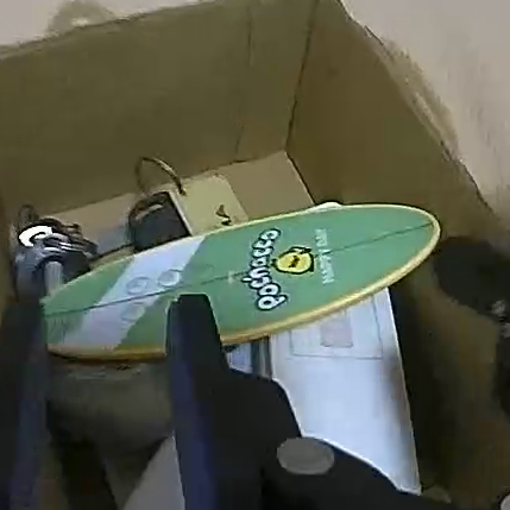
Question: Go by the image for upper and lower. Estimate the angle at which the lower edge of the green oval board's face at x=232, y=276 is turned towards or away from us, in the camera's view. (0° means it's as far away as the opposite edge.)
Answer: 46 deg towards us

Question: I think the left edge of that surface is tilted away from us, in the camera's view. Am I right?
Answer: yes

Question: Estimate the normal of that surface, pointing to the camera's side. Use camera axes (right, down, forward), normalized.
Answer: x=-0.28, y=-0.70, z=-0.66

